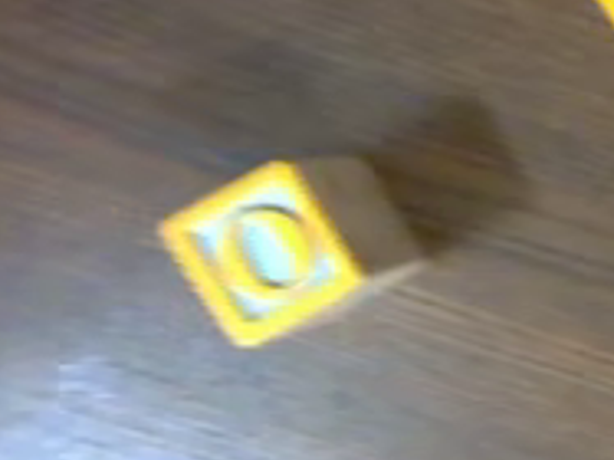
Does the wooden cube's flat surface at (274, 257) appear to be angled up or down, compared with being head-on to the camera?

Down

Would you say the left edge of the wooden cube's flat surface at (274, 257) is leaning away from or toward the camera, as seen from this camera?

Away

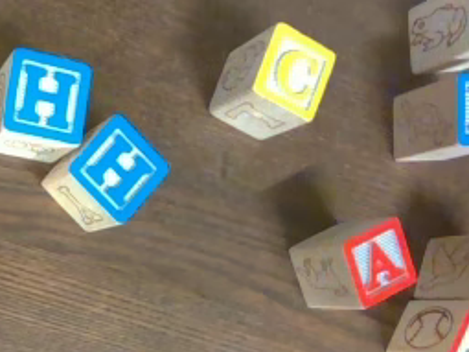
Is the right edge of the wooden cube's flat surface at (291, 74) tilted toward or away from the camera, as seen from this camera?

Away

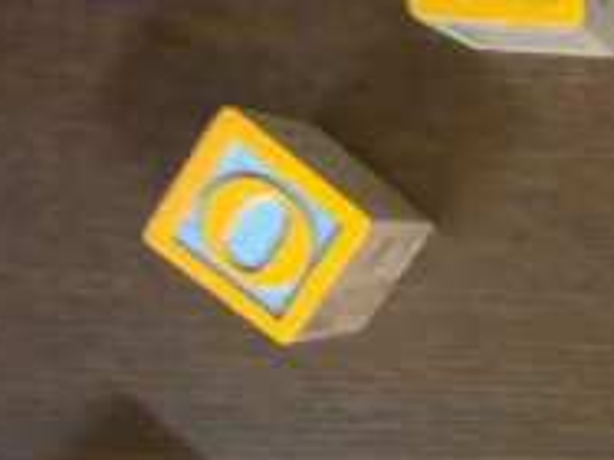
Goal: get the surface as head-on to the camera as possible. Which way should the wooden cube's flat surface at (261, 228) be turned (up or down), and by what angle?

Turn it up by 1 degree

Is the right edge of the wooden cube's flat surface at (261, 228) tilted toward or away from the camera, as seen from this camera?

Toward

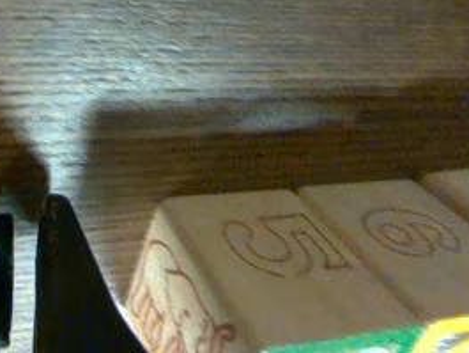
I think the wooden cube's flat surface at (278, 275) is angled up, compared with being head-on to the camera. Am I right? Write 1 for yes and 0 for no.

1

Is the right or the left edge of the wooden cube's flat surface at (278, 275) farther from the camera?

Right

